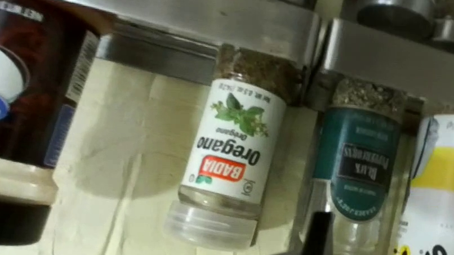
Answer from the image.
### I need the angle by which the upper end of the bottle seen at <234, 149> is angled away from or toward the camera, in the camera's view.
Away by 6°

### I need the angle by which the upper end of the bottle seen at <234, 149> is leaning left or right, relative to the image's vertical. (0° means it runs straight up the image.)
Right by 14°

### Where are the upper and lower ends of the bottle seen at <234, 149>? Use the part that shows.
<259, 50> and <210, 248>

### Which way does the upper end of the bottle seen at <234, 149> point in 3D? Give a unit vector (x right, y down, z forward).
x=0.25, y=-0.96, z=0.15

